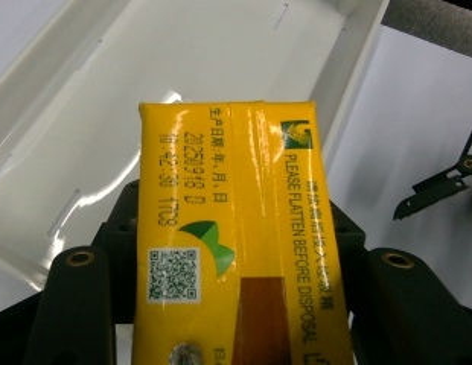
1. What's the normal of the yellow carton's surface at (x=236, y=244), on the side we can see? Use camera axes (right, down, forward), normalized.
[0.17, -0.24, -0.96]
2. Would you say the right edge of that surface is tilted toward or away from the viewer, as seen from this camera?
away from the viewer
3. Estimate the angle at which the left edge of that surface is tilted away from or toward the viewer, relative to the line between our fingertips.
toward the viewer by 2 degrees
